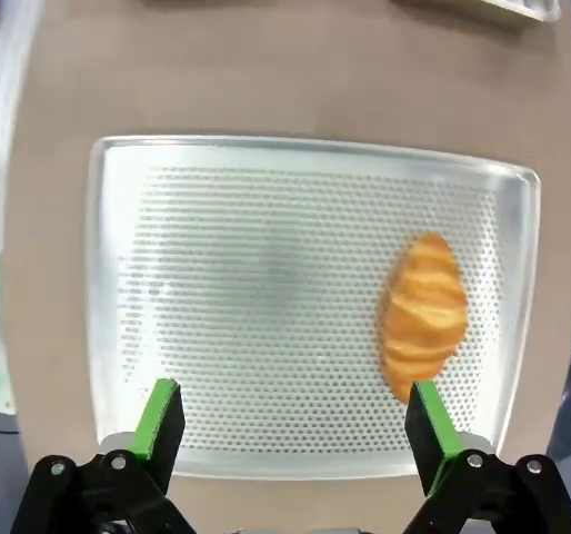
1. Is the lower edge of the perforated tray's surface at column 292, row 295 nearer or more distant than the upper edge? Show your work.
Normal (right, down, forward): [0.03, 0.10, -0.99]
Result: more distant
